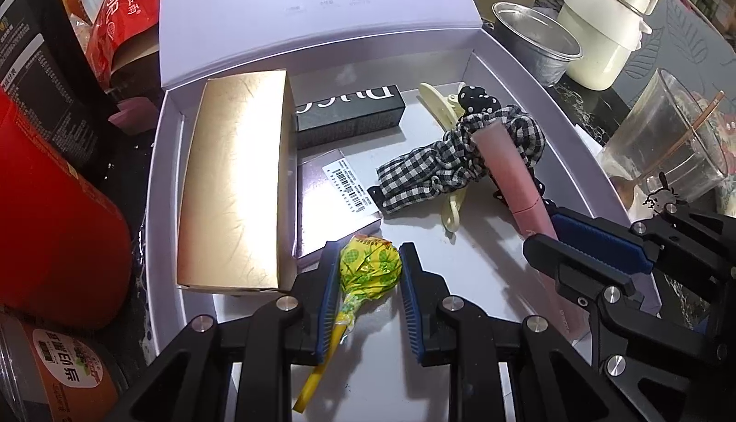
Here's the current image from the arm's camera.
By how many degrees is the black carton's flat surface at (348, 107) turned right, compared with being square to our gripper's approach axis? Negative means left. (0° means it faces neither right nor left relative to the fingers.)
5
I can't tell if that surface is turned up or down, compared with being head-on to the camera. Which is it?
up
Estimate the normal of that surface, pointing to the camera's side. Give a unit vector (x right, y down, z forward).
[0.10, -0.21, -0.97]
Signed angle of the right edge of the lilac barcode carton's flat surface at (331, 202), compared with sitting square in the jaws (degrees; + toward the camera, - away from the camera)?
-1
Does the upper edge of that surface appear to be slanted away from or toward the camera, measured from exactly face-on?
away
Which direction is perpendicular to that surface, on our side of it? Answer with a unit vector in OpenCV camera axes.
[0.05, -0.37, -0.93]
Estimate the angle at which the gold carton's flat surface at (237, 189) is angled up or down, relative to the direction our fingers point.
39 degrees up
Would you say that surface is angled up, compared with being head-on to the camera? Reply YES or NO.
YES
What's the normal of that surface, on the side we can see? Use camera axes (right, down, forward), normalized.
[0.09, -0.28, -0.96]
